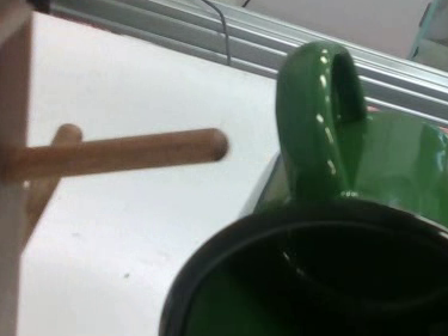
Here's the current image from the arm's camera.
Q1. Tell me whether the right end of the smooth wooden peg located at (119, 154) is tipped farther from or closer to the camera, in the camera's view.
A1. closer to the camera

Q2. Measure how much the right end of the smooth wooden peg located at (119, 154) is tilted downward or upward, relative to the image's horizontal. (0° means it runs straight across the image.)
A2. upward by 7 degrees

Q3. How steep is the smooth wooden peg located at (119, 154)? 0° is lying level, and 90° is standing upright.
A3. 33 degrees

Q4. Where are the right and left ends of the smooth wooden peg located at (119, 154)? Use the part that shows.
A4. (227, 141) and (0, 169)

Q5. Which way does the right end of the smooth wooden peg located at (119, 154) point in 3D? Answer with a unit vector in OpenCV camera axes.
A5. x=0.96, y=-0.13, z=-0.26

